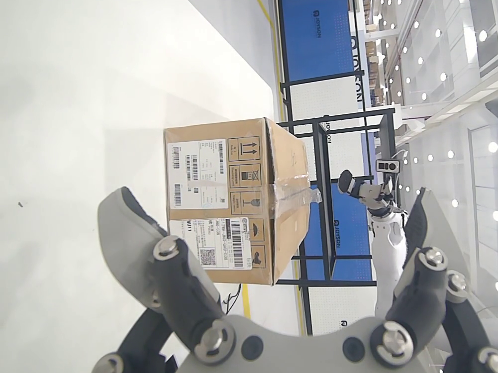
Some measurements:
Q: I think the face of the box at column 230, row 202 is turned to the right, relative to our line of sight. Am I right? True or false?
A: False.
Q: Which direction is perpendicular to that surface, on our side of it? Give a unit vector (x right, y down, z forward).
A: [-0.39, 0.05, -0.92]
